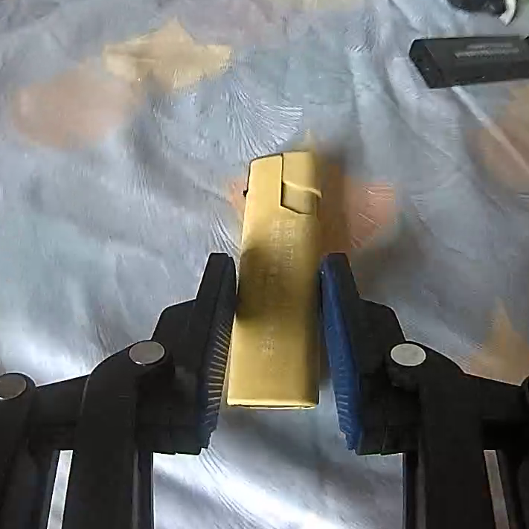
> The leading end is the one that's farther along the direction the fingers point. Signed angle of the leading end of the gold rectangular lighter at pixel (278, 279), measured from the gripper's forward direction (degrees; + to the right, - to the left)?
4
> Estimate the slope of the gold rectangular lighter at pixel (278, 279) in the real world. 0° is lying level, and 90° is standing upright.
8°
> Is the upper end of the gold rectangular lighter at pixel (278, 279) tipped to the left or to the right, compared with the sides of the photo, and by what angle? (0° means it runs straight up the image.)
To the right by 4°
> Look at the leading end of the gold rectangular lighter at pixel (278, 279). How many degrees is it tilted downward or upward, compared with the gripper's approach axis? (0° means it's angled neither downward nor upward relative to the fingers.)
Upward by 29°
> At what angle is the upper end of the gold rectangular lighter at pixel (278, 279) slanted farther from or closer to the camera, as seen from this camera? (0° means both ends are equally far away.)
Farther from the camera by 32°
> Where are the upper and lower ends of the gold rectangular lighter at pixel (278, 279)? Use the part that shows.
(286, 150) and (269, 408)
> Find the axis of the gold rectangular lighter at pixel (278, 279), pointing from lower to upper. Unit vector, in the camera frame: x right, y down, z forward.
[0.08, -0.85, 0.51]
